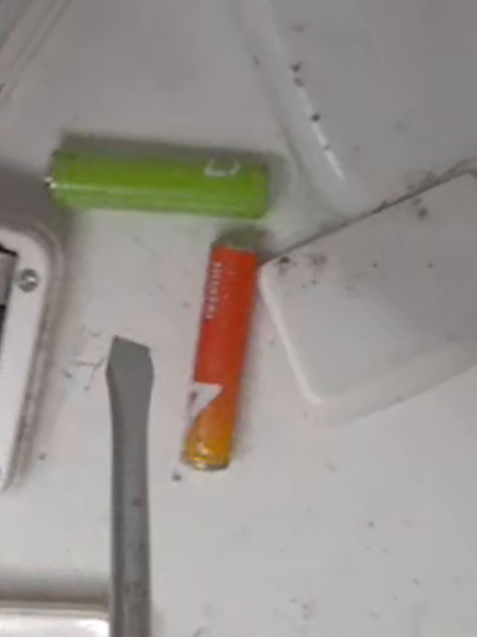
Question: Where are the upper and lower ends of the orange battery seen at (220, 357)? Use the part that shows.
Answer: (236, 242) and (204, 470)

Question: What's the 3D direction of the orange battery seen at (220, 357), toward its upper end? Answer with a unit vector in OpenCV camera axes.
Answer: [0.14, -0.99, 0.03]

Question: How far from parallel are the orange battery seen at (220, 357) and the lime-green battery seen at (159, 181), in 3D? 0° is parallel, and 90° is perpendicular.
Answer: 86°.

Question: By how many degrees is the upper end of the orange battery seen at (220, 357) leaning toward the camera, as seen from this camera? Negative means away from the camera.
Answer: 0

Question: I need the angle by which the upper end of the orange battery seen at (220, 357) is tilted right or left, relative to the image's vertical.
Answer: 8° right.

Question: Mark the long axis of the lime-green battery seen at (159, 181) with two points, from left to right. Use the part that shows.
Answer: (47, 173) and (271, 189)

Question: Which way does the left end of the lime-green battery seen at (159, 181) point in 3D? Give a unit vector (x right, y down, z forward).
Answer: [-0.99, -0.07, -0.08]

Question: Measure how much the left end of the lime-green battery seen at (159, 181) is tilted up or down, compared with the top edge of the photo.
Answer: 4° up.

